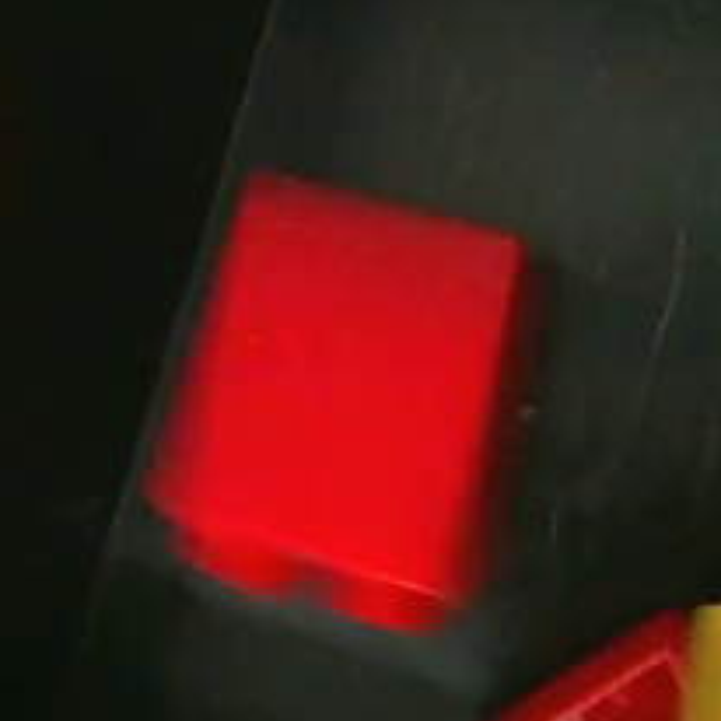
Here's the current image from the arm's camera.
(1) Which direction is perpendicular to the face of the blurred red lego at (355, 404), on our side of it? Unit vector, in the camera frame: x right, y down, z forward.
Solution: [-0.19, -0.01, -0.98]
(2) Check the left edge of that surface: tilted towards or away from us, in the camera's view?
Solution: Away from us.
